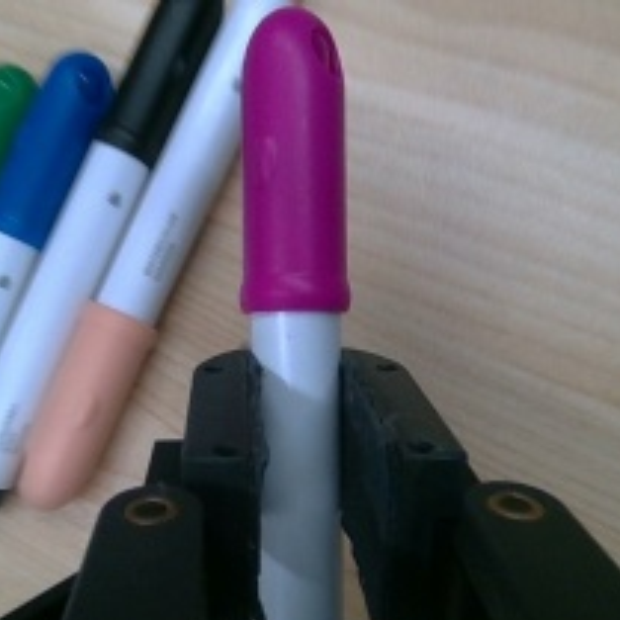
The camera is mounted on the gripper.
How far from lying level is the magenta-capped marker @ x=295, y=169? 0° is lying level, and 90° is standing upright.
7 deg
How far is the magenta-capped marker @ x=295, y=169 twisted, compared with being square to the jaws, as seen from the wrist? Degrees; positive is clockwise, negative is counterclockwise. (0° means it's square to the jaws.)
-3
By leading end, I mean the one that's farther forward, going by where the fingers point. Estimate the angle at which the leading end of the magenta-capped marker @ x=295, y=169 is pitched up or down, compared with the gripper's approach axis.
Up by 74 deg
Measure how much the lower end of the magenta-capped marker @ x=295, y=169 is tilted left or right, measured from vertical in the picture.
Right by 3 deg
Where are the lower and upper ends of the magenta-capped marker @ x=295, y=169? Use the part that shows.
x=302, y=311 and x=288, y=9
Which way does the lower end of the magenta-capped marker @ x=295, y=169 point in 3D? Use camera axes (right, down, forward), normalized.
(0.05, 1.00, -0.04)
